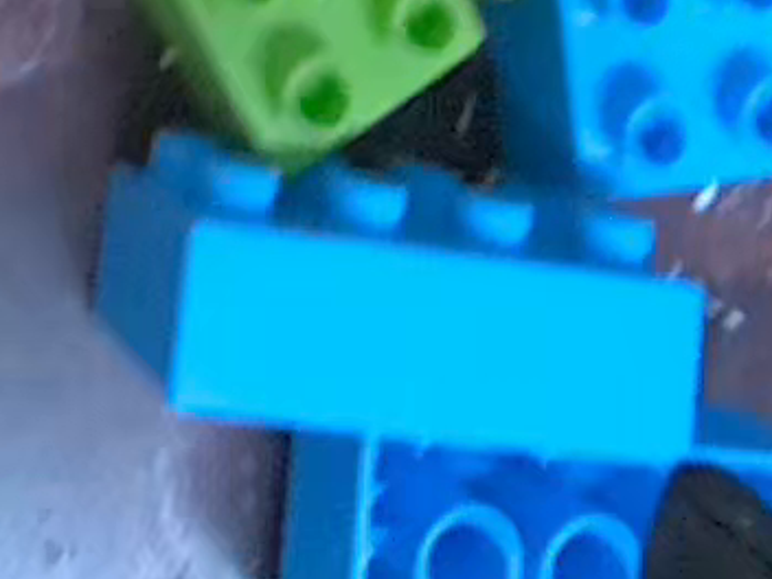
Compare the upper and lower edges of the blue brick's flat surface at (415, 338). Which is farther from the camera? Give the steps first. Normal (right, down, forward): (0.44, 0.24, -0.87)
Result: the lower edge
